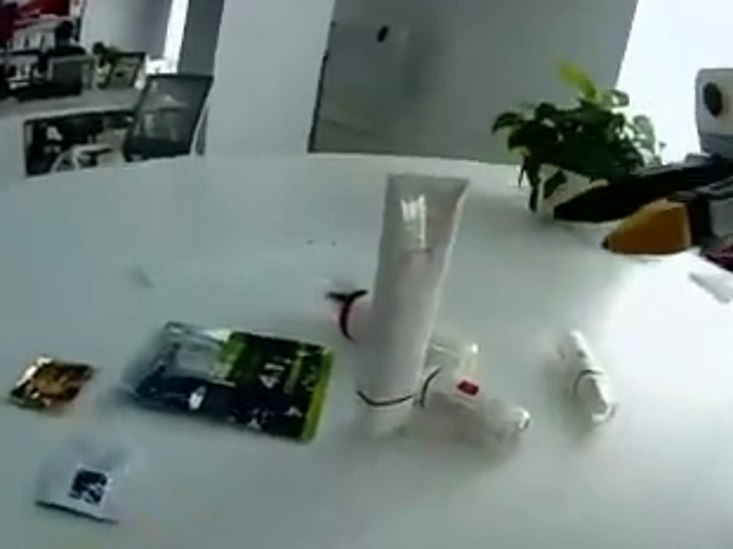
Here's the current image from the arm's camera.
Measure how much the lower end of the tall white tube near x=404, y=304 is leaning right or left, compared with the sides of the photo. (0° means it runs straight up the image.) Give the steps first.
Ends: lower x=380, y=435; upper x=428, y=173
Result: left by 10 degrees

